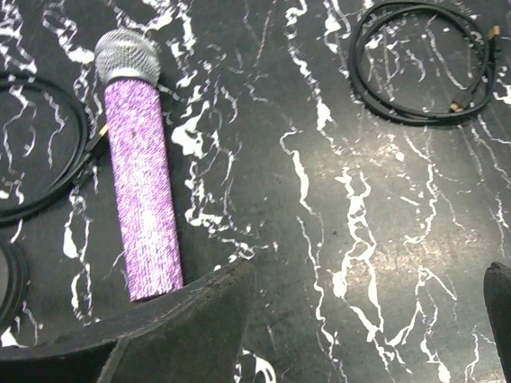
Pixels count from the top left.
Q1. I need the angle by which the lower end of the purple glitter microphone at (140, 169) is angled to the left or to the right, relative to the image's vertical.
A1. 7 deg to the right

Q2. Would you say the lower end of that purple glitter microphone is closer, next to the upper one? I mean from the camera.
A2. yes

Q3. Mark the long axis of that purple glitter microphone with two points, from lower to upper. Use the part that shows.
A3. (157, 296) and (123, 29)

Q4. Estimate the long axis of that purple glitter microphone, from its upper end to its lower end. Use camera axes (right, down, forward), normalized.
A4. (0.17, 0.92, -0.34)

